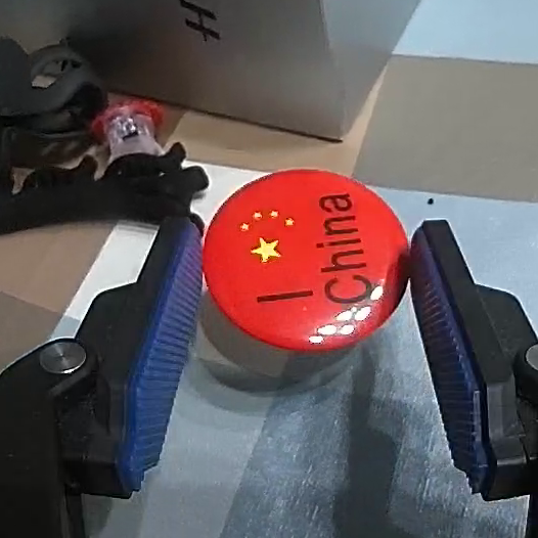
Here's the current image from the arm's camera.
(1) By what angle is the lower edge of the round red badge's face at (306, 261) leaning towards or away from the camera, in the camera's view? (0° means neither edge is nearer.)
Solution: towards by 26 degrees
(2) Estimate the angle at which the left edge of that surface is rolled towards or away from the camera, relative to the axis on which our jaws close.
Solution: towards by 2 degrees
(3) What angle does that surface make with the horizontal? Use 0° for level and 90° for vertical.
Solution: 13 degrees
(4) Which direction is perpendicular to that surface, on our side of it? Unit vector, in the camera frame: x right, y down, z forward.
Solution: [-0.02, -0.43, -0.90]
